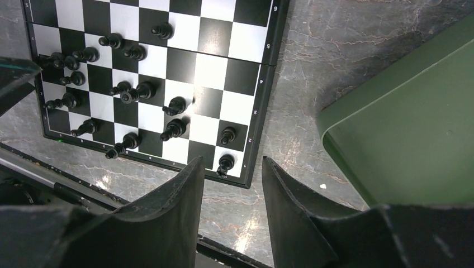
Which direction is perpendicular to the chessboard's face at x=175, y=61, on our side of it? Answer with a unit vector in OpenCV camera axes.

(-0.19, 0.34, -0.92)

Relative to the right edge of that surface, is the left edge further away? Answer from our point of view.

Yes

